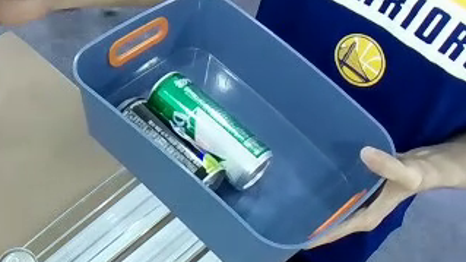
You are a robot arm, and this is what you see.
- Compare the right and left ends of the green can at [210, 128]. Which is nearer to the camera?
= right
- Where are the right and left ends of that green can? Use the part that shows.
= [263, 174] and [157, 83]
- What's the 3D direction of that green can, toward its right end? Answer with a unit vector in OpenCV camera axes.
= [0.74, 0.65, -0.20]
